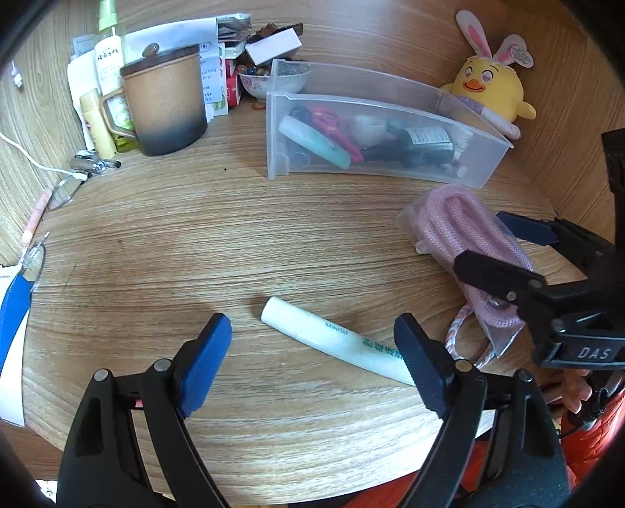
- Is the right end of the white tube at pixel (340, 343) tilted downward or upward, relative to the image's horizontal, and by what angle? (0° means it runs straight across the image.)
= Down by 24°.
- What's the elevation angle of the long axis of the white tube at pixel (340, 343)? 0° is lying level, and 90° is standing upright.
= 0°.
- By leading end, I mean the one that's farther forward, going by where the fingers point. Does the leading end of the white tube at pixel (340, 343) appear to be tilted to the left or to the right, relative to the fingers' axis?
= Left.
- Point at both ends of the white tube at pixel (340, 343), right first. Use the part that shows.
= (419, 375) and (264, 306)
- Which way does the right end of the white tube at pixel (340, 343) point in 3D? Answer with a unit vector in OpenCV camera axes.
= (0.90, 0.40, -0.18)
